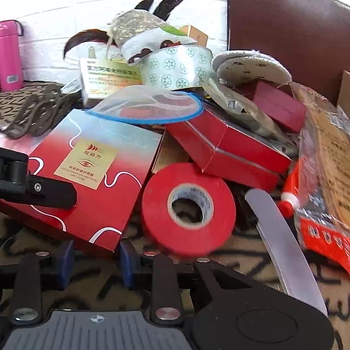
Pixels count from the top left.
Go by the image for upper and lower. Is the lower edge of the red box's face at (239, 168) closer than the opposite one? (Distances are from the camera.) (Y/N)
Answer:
N
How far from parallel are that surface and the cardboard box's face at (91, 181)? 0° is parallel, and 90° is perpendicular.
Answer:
75 deg
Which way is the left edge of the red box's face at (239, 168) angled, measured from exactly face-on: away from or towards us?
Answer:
towards
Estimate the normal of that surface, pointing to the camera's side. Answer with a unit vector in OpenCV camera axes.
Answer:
x=0.36, y=0.56, z=-0.75
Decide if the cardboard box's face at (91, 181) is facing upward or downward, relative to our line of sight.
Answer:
up
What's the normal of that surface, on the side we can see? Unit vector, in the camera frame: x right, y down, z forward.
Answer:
x=0.33, y=-0.66, z=-0.67
